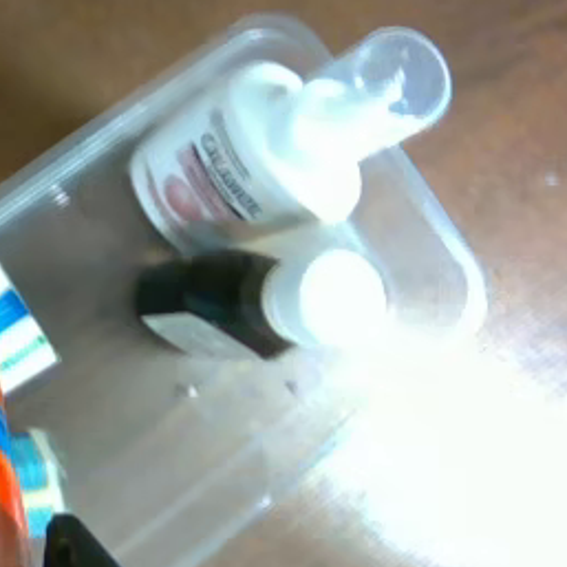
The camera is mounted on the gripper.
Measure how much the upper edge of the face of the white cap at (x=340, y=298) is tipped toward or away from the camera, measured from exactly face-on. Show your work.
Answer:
Normal (right, down, forward): [0.53, -0.09, -0.84]
Result: Away by 5 degrees
